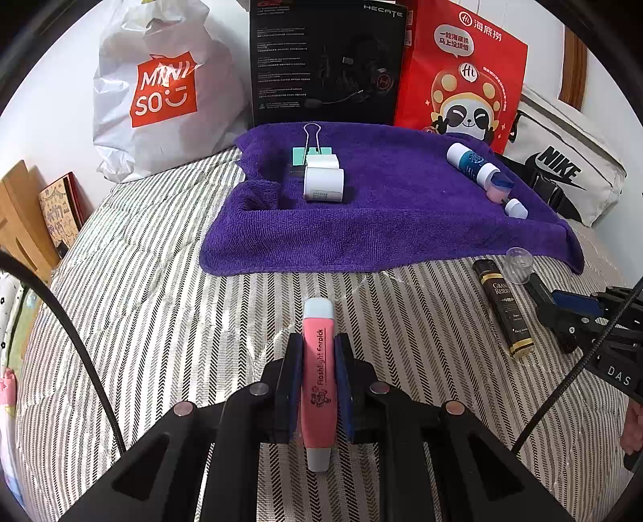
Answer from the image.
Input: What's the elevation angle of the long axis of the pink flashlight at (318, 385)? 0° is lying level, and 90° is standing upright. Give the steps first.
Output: Ends: upper (317, 297); lower (319, 472)
Axis, lower to upper (right, down, forward): [-0.02, -0.80, 0.60]
Up: [0.03, -0.68, -0.73]
Result: 7 degrees
